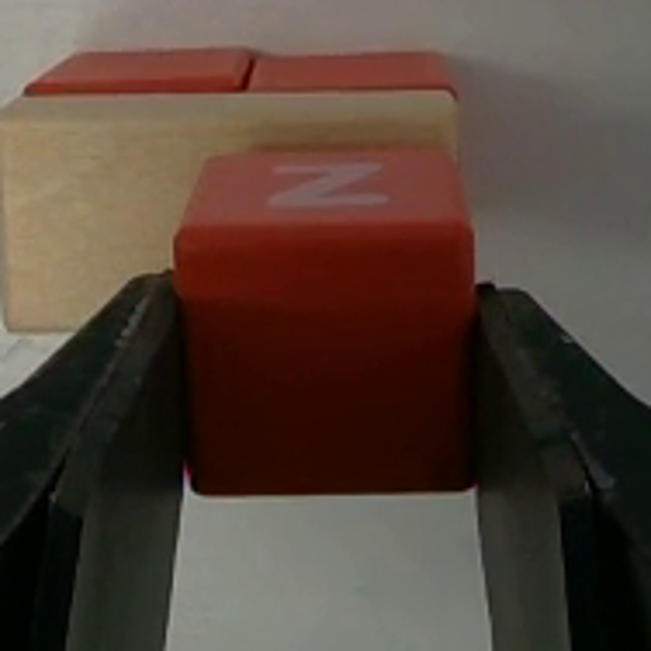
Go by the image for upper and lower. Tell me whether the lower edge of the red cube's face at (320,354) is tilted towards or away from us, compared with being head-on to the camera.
Away.
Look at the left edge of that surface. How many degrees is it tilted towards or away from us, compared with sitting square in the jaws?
Away by 1°.
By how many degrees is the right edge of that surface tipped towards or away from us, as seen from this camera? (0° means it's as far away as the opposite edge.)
Towards by 2°.
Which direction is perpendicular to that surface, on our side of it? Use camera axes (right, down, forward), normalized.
[-0.03, 0.32, -0.95]
